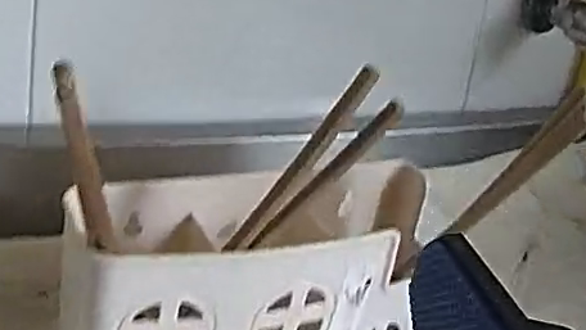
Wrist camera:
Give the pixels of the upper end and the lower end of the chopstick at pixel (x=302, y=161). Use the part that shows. (x=374, y=68) and (x=228, y=252)
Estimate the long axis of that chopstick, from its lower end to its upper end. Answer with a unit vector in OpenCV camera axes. x=0.58, y=-0.73, z=-0.35
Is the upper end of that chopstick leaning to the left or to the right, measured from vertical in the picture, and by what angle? to the right by 38 deg
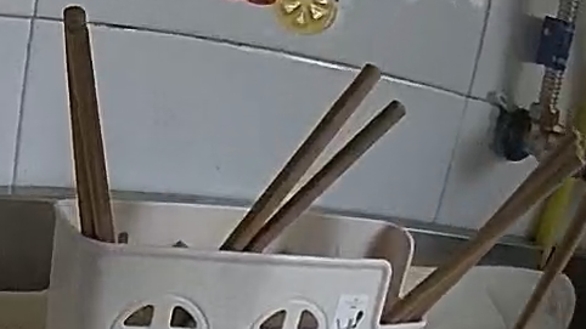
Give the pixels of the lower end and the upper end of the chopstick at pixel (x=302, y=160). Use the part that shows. (x=228, y=254) and (x=376, y=67)
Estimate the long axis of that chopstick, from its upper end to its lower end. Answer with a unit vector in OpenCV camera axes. x=-0.61, y=0.78, z=0.12
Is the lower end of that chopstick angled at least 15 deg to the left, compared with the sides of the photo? yes
